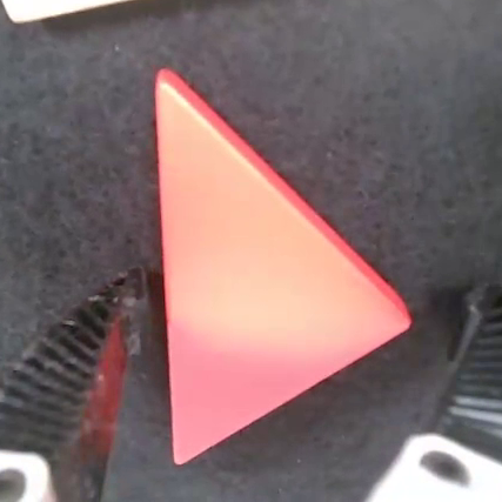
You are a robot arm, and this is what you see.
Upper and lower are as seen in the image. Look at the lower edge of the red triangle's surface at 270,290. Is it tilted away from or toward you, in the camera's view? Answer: Away.
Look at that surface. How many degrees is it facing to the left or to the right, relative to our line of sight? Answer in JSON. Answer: {"direction": "right", "degrees": 7}
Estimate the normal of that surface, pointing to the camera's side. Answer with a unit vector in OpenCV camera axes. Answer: x=0.08, y=0.44, z=-0.90
